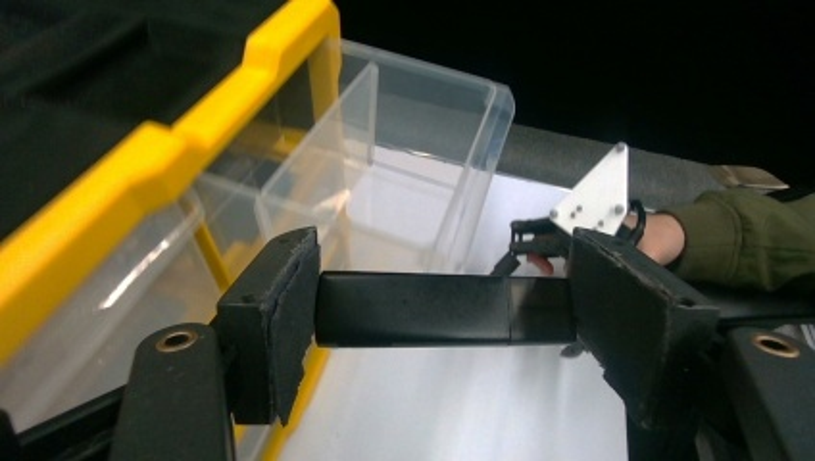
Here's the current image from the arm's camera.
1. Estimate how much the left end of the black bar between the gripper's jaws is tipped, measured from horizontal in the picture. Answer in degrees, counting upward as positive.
1
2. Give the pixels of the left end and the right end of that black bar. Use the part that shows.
(317, 308) and (574, 314)
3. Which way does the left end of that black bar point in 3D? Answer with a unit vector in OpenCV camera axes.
[-1.00, -0.02, 0.00]
